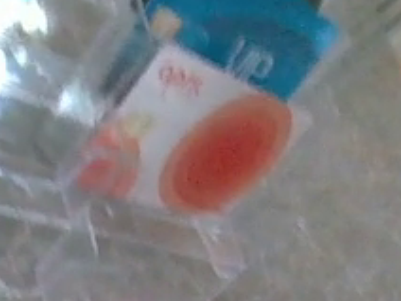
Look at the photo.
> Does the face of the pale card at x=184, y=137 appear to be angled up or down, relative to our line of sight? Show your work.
Normal (right, down, forward): [0.48, 0.63, -0.61]
Result: Down.
